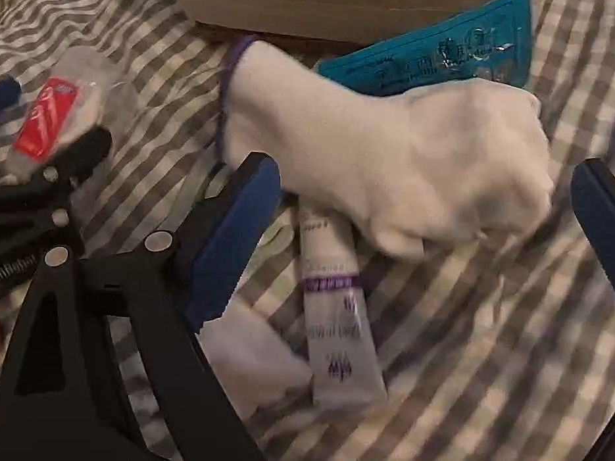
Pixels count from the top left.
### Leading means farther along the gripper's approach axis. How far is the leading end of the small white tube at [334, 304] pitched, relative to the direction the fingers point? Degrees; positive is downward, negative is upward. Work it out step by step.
Ends: upper [322, 198]; lower [352, 407]
Axis, lower to upper (right, down, forward): [-0.06, -0.97, 0.24]
Fingers: [0.25, -0.64, 0.72]
Result: -37

